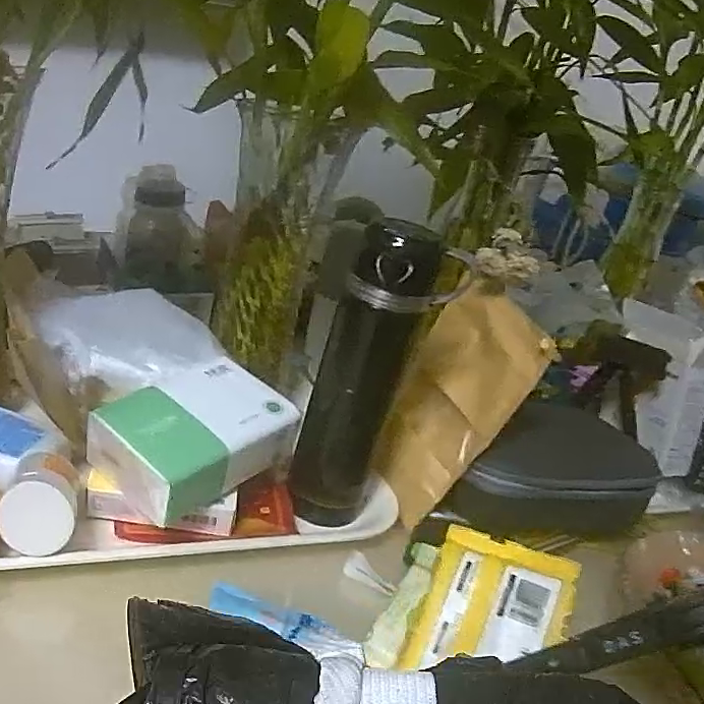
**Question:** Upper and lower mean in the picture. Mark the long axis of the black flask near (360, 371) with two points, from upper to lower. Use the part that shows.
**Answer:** (412, 222) and (311, 522)

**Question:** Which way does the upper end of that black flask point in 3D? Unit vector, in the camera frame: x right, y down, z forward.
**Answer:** [0.28, -0.88, -0.39]

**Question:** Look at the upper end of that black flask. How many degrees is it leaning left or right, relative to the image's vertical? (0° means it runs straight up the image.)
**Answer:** right by 19 degrees

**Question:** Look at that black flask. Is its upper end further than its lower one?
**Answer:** nope

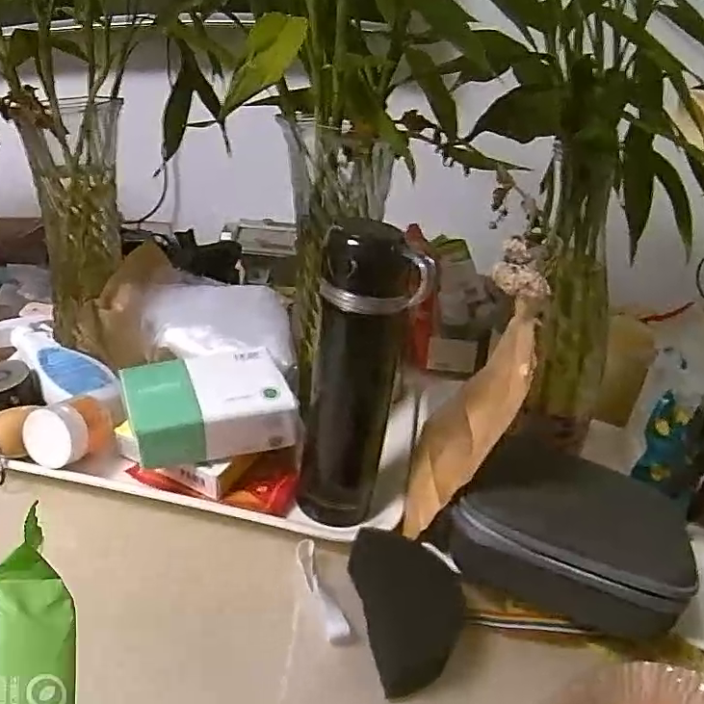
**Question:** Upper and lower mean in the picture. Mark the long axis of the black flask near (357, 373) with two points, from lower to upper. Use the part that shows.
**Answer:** (325, 524) and (379, 222)

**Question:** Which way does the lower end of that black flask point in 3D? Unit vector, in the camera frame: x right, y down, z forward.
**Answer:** [-0.17, 0.88, 0.45]

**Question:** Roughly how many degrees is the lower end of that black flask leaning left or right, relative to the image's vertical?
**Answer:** left by 10 degrees

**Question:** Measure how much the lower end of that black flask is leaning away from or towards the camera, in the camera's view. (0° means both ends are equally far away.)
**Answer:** away from the camera by 30 degrees

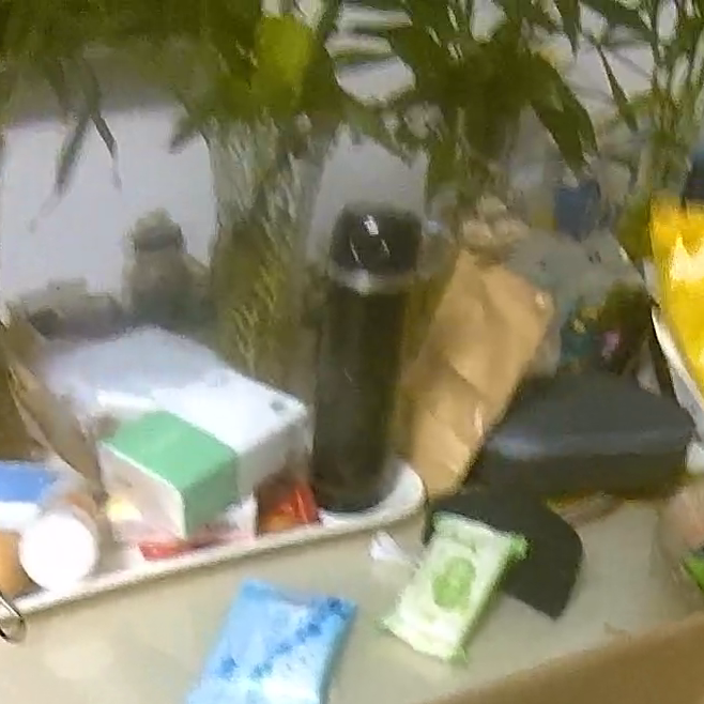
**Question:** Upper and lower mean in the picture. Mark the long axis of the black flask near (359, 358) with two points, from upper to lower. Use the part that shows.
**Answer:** (375, 205) and (347, 512)

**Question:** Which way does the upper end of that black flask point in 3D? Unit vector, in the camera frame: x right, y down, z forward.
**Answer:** [0.06, -0.93, -0.37]

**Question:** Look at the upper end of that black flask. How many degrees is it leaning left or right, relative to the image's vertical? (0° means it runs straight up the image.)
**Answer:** right by 5 degrees

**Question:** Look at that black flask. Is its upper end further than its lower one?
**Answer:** nope

